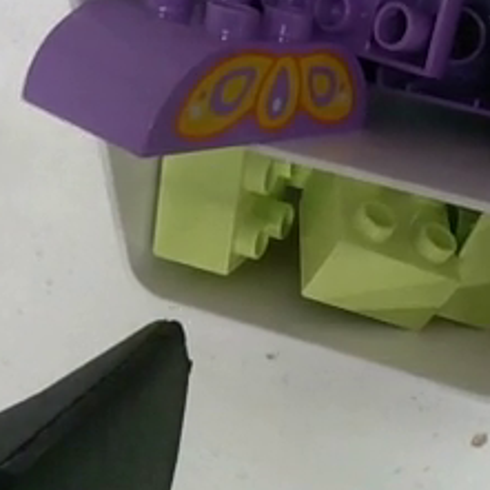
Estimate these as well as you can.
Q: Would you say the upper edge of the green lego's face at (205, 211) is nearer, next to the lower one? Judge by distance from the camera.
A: yes
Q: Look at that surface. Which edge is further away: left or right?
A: the left edge
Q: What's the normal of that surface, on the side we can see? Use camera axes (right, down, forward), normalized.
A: x=-0.36, y=0.31, z=-0.88
